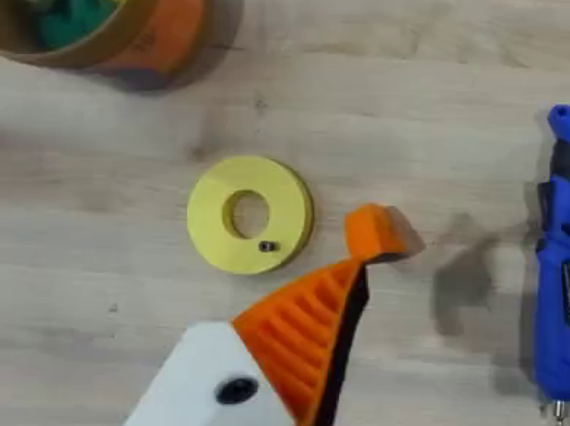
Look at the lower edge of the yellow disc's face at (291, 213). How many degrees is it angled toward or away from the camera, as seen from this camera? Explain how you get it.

Normal (right, down, forward): (-0.37, -0.05, -0.93)
Result: toward by 3°

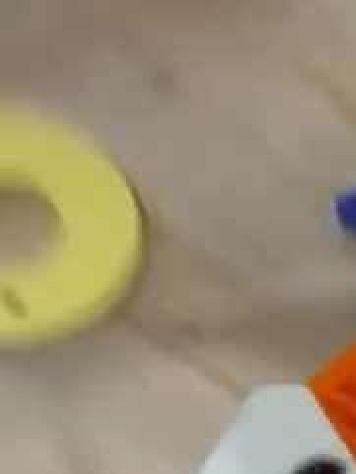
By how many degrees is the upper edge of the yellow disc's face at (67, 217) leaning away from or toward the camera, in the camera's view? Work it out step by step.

Normal (right, down, forward): (-0.05, 0.00, -1.00)
Result: away by 1°

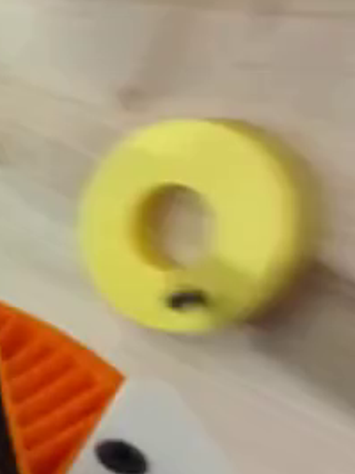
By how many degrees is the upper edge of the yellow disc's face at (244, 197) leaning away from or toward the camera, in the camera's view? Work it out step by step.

Normal (right, down, forward): (-0.55, 0.08, -0.83)
Result: toward by 3°

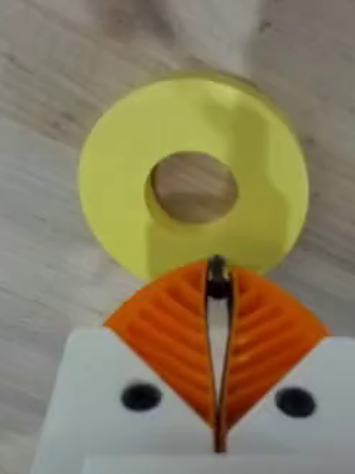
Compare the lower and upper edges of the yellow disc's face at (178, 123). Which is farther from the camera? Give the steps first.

Normal (right, down, forward): (-0.13, 0.47, -0.87)
Result: lower

